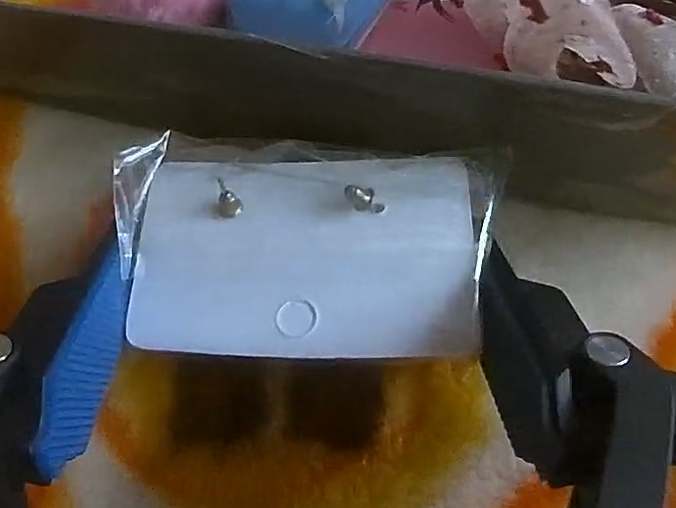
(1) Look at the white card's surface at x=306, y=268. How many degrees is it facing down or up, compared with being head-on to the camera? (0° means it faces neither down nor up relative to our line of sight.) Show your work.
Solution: Normal (right, down, forward): (-0.06, -0.25, -0.97)
Result: 13° up
